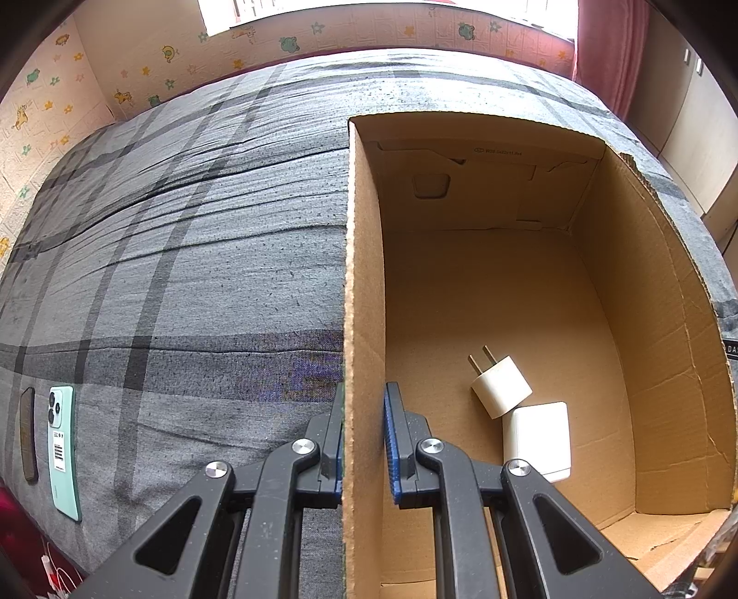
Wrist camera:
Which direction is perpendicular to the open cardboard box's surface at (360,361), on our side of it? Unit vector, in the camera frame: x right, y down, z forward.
[0.95, -0.17, -0.26]
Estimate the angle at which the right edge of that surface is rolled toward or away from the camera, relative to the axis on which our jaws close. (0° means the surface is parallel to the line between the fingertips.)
away by 70 deg
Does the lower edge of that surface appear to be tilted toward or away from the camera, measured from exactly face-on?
toward
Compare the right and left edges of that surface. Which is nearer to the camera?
left
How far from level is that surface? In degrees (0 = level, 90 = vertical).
74 deg
